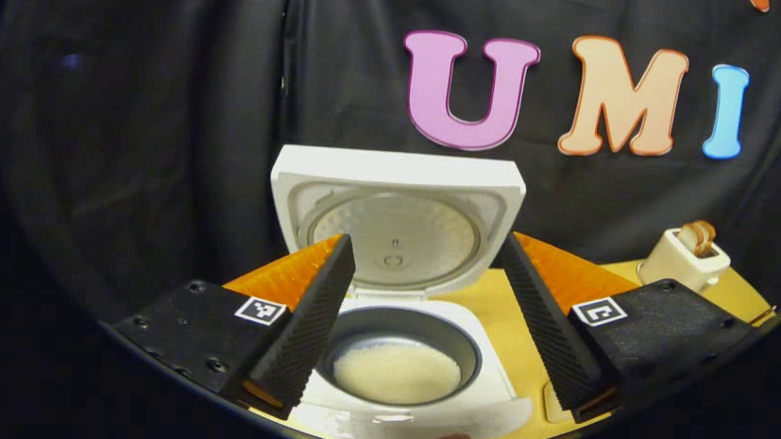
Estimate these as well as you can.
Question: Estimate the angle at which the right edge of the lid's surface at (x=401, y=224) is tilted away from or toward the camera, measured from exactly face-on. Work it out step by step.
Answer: Normal (right, down, forward): [-0.03, 0.73, -0.69]
Result: 0 degrees

